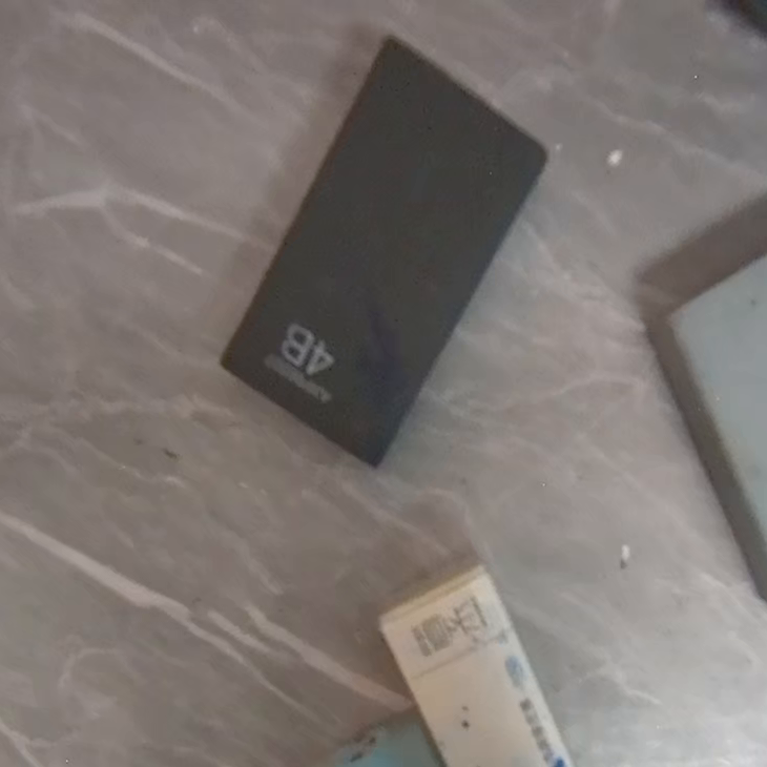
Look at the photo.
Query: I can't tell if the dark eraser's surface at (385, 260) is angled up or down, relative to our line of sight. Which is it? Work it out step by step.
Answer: Normal (right, down, forward): (-0.04, -0.13, -0.99)
Result: Up.
